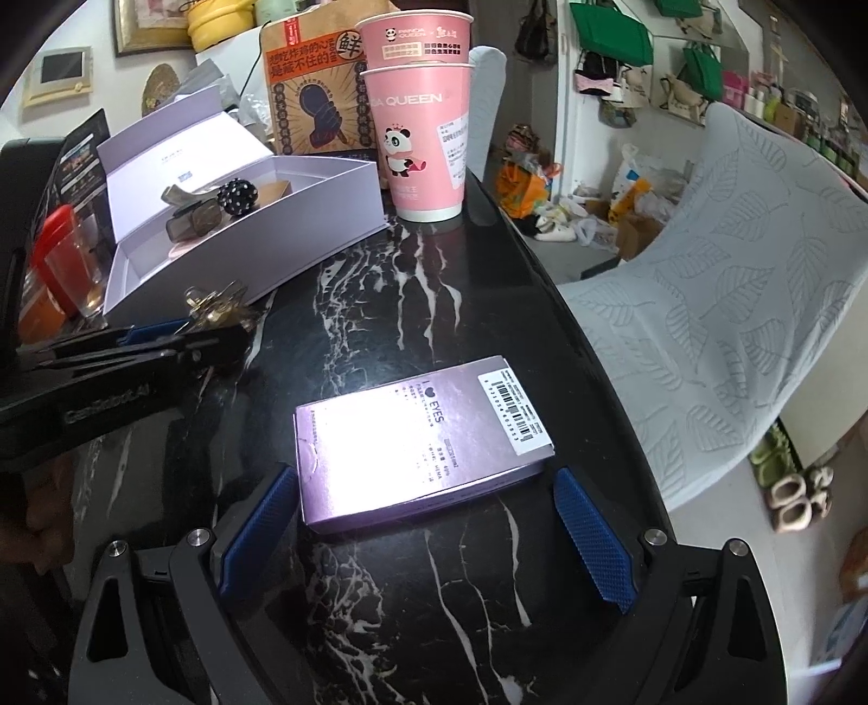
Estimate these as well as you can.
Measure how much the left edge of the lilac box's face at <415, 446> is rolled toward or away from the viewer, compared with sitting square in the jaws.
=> 4° away from the viewer
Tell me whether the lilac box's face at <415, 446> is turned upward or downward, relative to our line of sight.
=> Upward
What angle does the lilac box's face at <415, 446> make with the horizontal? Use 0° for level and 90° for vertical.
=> 1°
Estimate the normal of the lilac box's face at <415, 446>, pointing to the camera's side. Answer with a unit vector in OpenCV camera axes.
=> x=-0.04, y=-0.67, z=-0.74
